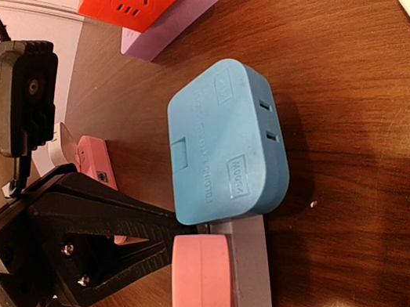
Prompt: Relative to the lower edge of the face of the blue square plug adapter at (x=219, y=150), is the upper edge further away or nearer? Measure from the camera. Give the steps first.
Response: Normal (right, down, forward): x=-0.74, y=-0.15, z=-0.66
Result: further away

